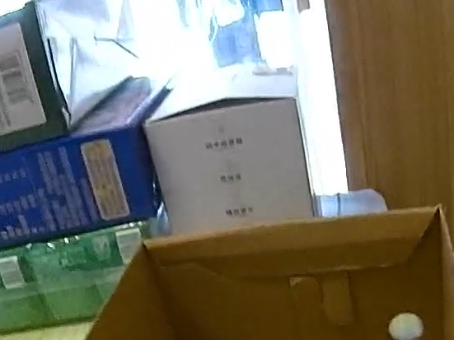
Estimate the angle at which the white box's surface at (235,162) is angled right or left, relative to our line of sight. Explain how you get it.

Normal (right, down, forward): [-0.09, 0.34, -0.93]
Result: left by 5 degrees

